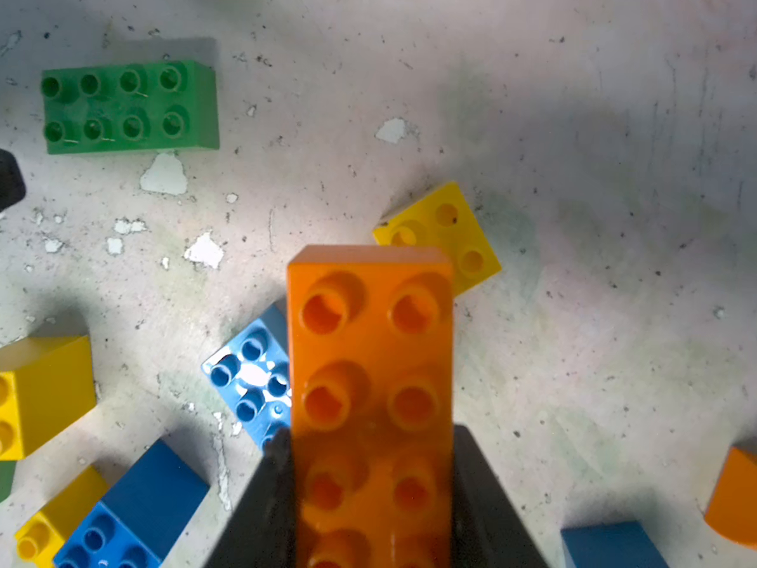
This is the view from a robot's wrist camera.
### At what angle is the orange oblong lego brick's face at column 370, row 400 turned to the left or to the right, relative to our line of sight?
0°

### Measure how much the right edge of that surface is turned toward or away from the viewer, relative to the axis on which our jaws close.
Toward the viewer by 1°

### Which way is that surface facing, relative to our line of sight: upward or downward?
Downward

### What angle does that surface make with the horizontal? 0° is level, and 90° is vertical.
4°

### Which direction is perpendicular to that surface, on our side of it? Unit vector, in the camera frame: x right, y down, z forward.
x=0.01, y=0.22, z=-0.98

